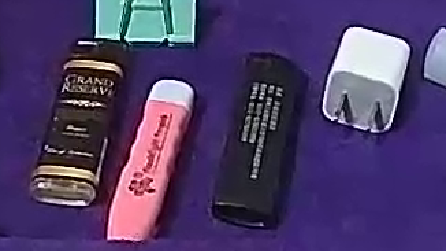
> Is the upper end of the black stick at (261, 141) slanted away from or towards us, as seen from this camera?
away
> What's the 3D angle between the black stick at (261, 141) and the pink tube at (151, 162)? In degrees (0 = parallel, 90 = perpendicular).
1°
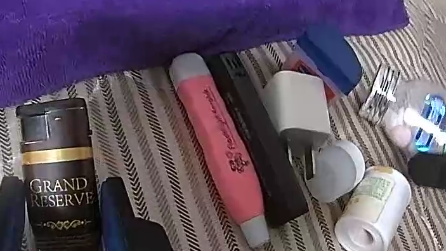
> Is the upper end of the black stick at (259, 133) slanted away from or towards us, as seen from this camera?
away
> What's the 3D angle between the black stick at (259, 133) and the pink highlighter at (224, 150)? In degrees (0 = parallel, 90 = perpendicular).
1°
